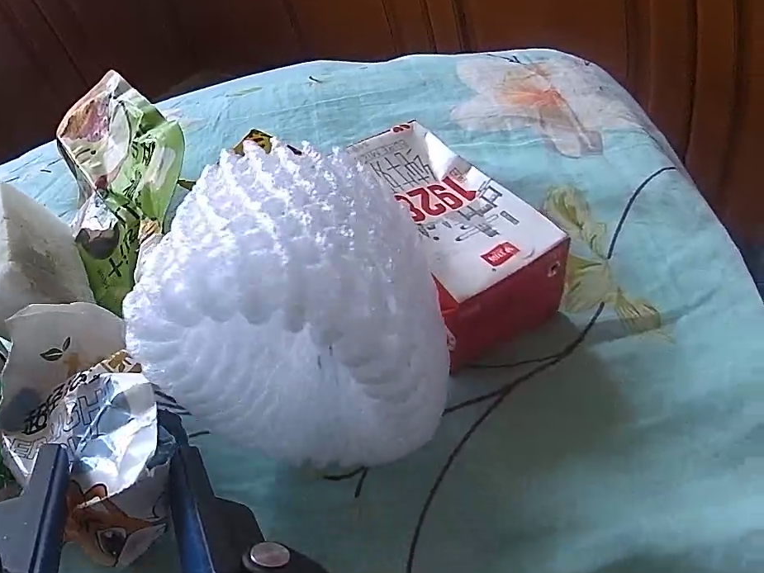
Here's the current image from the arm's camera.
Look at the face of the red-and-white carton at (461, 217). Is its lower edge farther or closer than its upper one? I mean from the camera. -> Closer.
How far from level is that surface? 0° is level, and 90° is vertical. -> 2°.
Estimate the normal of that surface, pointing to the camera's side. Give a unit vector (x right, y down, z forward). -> x=-0.11, y=-0.68, z=-0.72
